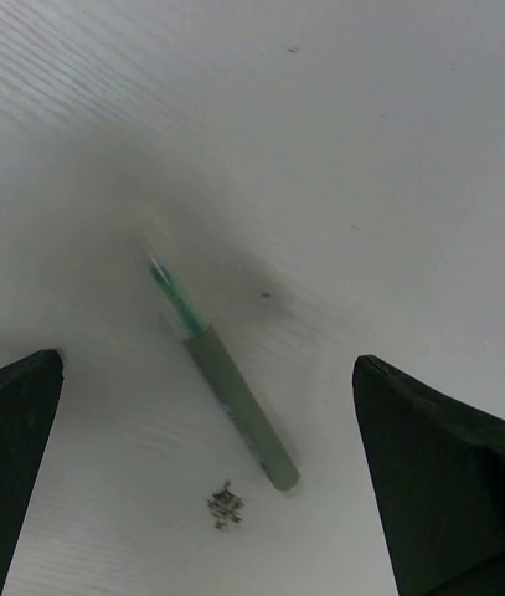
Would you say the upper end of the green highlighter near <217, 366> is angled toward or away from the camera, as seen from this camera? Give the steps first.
Ends: upper <145, 250>; lower <293, 489>
Axis, lower to upper (right, down, forward): [-0.43, -0.80, -0.42]
Result: Toward

